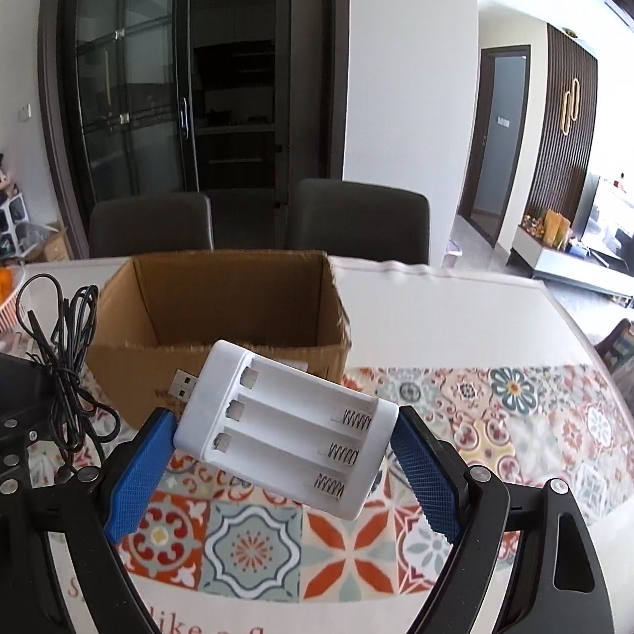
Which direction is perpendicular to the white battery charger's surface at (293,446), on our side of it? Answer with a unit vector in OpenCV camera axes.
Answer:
x=0.02, y=-0.35, z=-0.94
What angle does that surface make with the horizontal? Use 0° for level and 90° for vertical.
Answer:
30 deg
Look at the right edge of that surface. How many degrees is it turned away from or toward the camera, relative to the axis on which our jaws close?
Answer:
toward the camera by 5 deg
